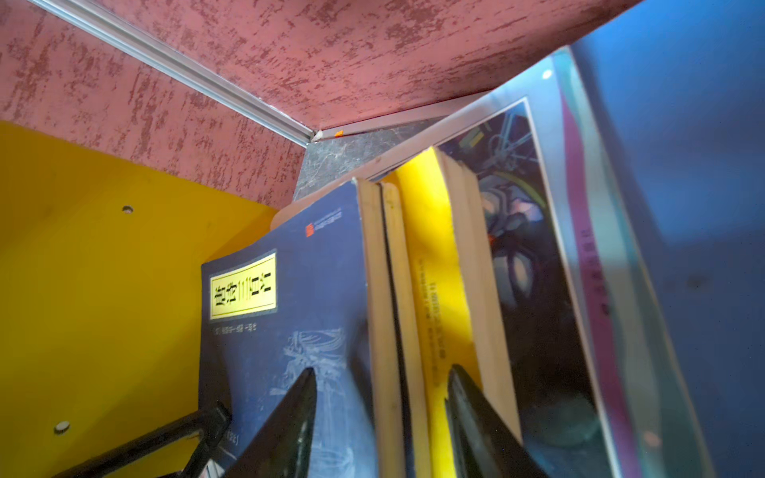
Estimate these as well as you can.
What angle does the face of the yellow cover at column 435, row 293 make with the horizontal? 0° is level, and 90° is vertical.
4°.
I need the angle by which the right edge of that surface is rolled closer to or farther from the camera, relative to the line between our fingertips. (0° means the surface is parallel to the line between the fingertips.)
41° closer.
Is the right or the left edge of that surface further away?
Left.
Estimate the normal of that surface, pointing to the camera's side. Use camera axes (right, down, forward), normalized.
(-0.64, -0.15, -0.76)
